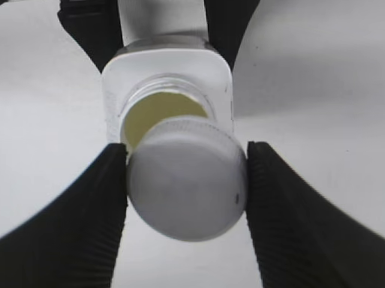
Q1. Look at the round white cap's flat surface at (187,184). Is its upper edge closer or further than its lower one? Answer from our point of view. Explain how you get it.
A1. Normal (right, down, forward): [-0.12, 0.38, -0.92]
Result: closer

